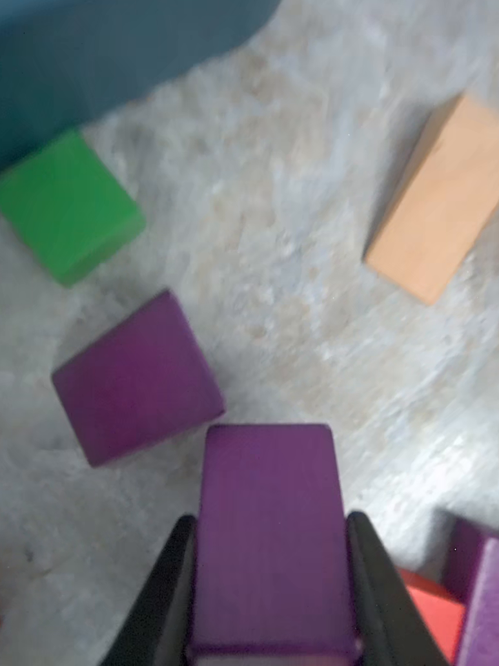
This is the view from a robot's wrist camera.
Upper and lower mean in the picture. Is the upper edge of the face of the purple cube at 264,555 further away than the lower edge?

yes

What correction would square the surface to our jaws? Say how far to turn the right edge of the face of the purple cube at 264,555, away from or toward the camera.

turn it toward the camera by 3°

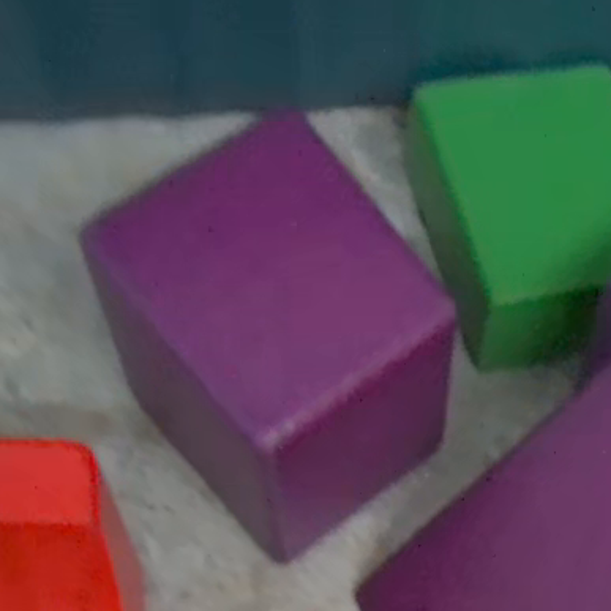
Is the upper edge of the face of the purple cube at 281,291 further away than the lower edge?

yes

